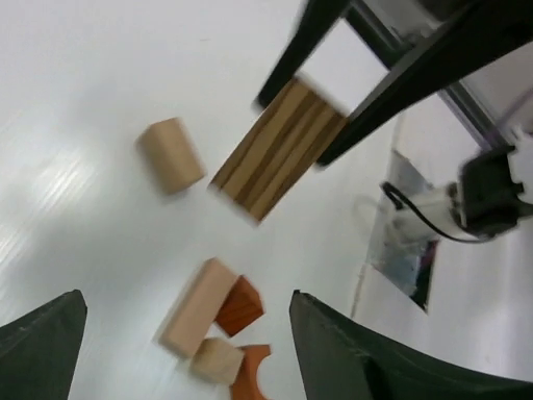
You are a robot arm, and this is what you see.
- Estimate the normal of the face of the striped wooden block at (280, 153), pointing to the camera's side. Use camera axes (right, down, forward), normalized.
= [-0.07, 0.21, -0.98]
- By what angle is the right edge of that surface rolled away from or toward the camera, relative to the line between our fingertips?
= 13 deg toward
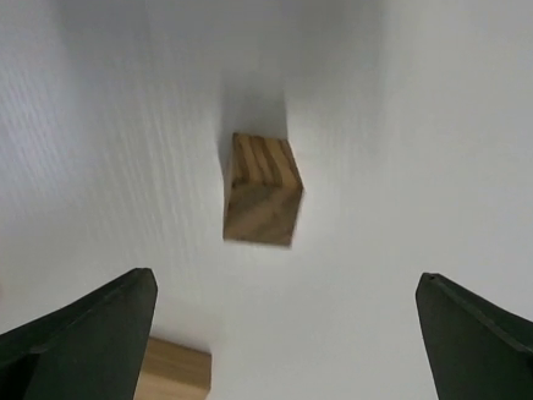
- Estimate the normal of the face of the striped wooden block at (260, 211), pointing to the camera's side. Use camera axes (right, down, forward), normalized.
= [0.08, 0.43, -0.90]
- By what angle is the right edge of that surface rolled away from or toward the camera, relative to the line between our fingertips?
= 7 deg away
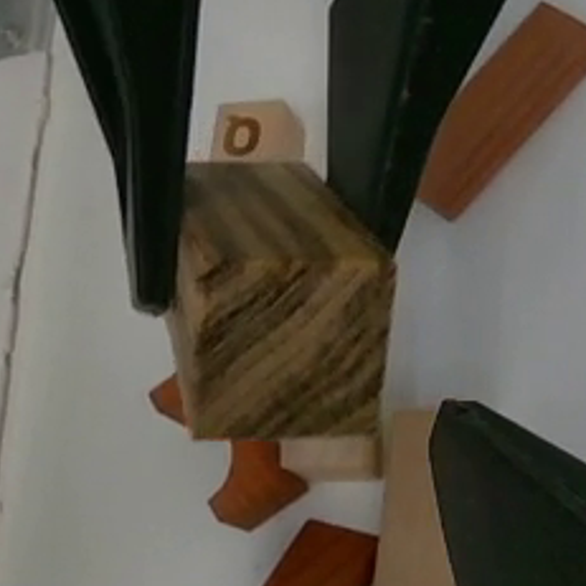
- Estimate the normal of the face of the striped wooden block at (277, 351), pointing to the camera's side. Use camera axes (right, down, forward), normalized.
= [0.20, 0.36, -0.91]
